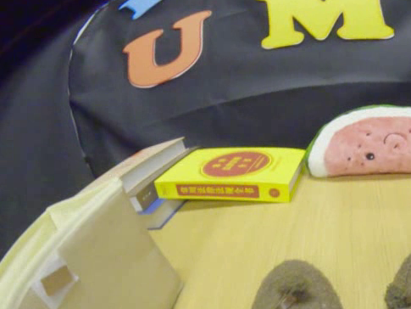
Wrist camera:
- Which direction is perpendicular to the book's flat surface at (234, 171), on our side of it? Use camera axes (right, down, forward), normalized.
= (-0.18, -0.93, -0.33)
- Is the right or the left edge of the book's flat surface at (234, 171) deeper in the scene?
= The left edge
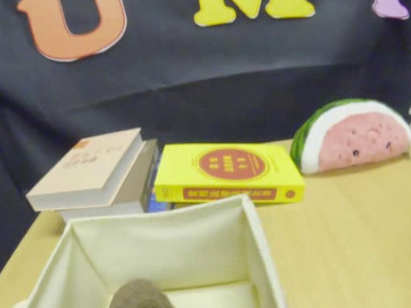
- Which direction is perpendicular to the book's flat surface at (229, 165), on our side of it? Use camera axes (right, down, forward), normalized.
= (-0.01, -0.87, -0.49)
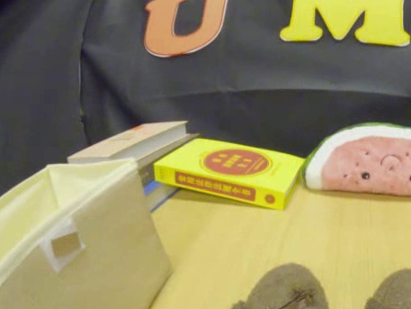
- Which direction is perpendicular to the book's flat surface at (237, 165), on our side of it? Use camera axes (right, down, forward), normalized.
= (0.01, -0.92, -0.40)
